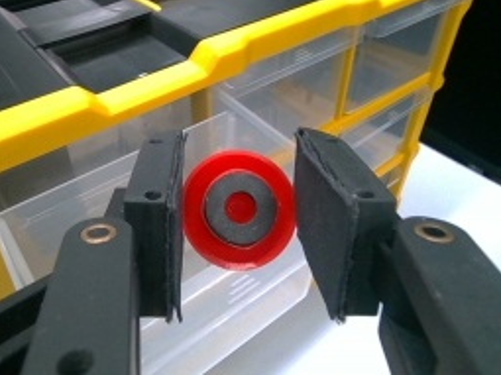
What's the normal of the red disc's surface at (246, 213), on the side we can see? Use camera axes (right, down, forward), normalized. x=0.14, y=0.04, z=-0.99
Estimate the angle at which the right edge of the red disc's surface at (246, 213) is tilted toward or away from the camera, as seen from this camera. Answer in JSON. {"direction": "away", "degrees": 7}
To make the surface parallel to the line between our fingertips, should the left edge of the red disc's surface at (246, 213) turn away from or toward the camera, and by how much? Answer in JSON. {"turn": "none", "degrees": 0}
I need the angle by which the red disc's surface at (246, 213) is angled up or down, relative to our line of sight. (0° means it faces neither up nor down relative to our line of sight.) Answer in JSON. {"direction": "down", "degrees": 6}
